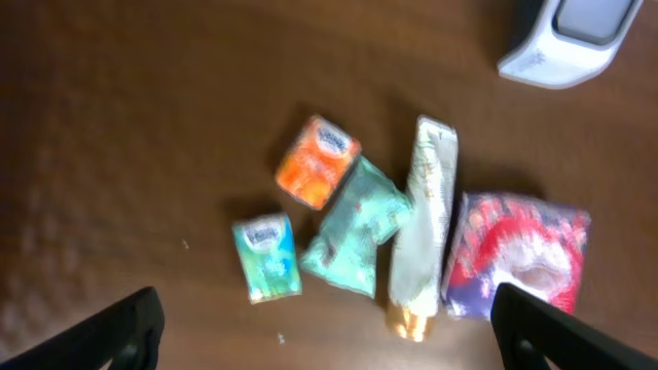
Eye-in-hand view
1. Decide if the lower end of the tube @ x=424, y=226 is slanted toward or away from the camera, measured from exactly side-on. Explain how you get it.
Ends: lower x=406, y=338; upper x=440, y=117
Axis, upper to lower (right, down, forward): x=-0.12, y=0.99, z=0.11
Result: Away from the camera
